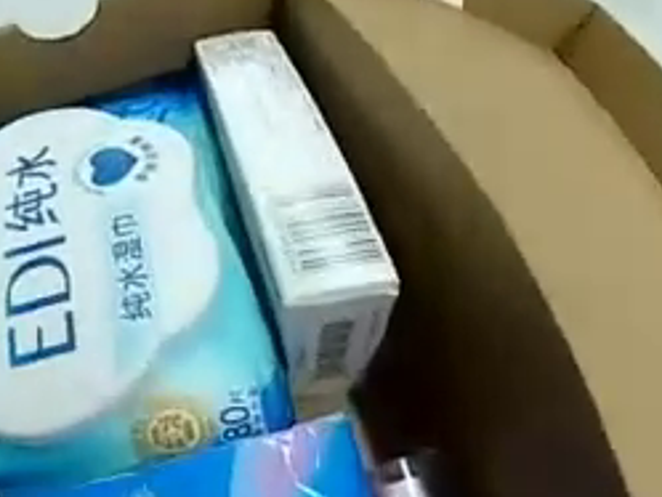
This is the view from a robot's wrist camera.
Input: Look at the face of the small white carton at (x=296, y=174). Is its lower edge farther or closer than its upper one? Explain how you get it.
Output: Normal (right, down, forward): x=0.05, y=-0.58, z=-0.81
Result: closer
